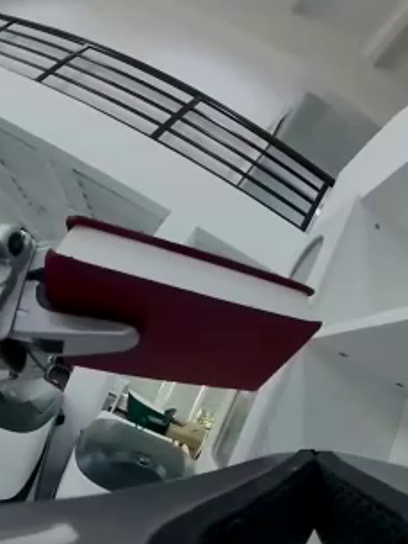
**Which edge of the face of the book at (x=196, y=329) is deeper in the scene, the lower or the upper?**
Lower

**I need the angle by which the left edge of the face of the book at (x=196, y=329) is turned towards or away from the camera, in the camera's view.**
Away by 8°

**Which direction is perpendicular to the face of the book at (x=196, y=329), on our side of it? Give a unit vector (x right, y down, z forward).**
x=-0.10, y=0.64, z=-0.76

